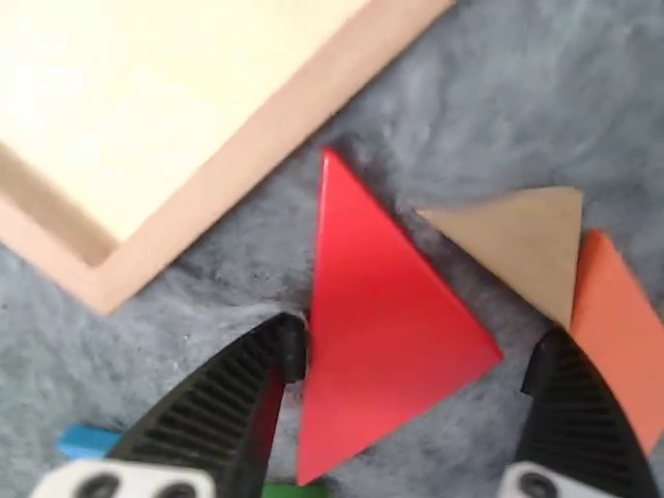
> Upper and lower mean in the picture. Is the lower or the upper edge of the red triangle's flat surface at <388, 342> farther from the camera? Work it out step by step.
Normal (right, down, forward): (-0.07, 0.39, -0.92)
Result: the lower edge
